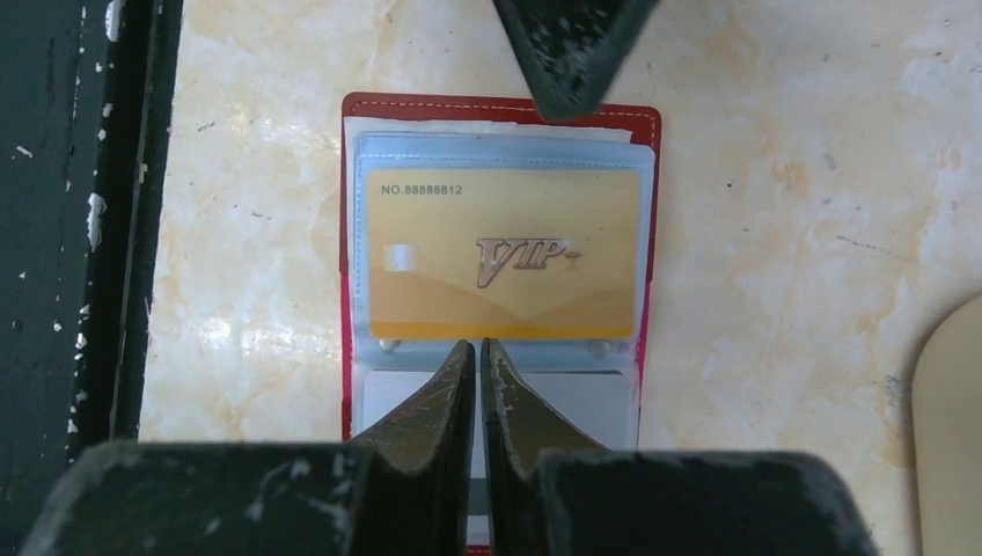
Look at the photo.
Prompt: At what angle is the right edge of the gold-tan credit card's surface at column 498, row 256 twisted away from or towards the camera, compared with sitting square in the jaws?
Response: Away by 2 deg.

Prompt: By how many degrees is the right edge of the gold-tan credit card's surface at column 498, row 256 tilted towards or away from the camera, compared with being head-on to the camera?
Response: Away by 3 deg.

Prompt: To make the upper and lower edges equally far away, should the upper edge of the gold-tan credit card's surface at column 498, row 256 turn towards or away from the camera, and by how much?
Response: Turn it away from the camera by 2 deg.

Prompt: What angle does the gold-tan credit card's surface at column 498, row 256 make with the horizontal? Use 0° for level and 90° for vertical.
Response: 2 deg.

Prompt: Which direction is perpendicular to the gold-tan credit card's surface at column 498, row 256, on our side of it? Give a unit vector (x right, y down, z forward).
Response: (0.04, 0.08, -1.00)

